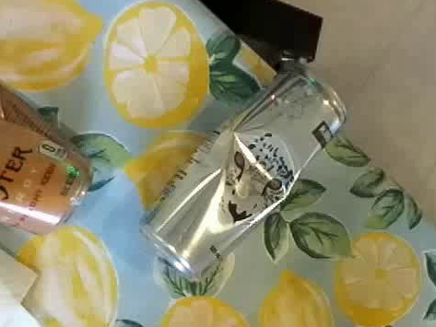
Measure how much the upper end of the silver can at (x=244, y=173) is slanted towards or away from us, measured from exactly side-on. away from us by 5°
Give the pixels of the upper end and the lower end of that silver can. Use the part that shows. (x=327, y=84) and (x=165, y=259)
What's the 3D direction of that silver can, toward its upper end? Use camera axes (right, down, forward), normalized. (0.68, -0.73, 0.08)
